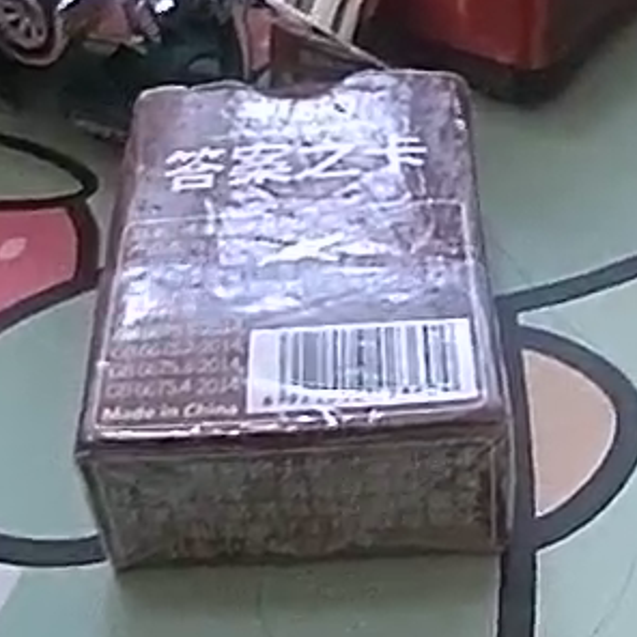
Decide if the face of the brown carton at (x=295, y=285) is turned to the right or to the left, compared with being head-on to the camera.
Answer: Left.
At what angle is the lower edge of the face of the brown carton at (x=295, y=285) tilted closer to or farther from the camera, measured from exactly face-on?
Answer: Closer by 47 degrees.
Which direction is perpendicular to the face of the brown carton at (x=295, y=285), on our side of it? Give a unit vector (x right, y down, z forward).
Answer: (-0.10, -0.71, -0.70)
